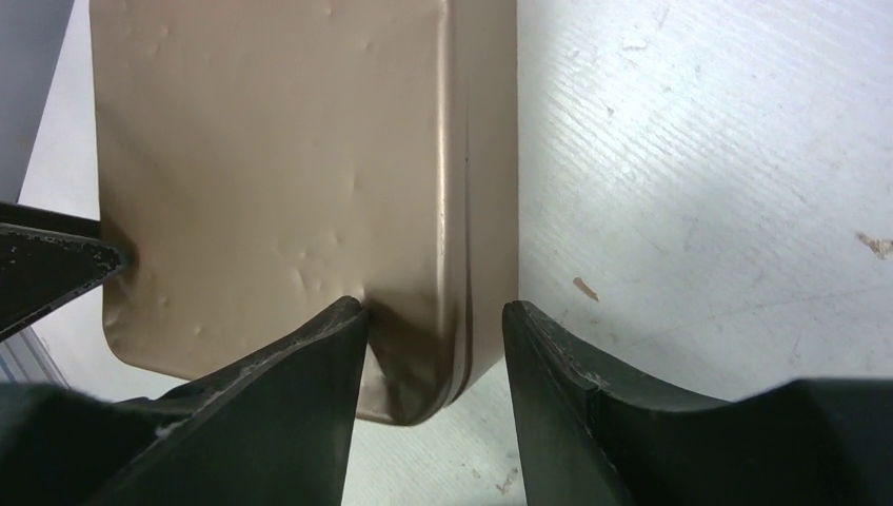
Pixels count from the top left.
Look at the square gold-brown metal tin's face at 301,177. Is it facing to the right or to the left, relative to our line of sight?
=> Left
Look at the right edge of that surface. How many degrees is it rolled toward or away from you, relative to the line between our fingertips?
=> 26 deg toward
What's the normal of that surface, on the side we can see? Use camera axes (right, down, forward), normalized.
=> (-0.42, 0.06, -0.90)
